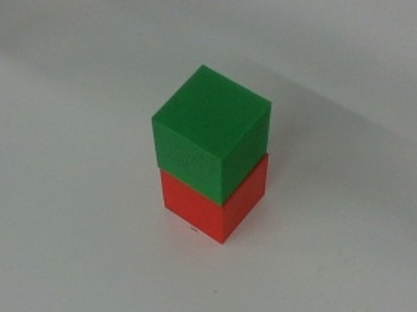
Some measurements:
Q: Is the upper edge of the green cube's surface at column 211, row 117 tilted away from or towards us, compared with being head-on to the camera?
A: away from us
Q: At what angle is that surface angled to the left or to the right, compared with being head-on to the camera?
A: 1 degree to the right
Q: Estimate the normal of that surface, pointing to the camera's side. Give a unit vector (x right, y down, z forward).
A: x=0.01, y=-0.44, z=-0.90
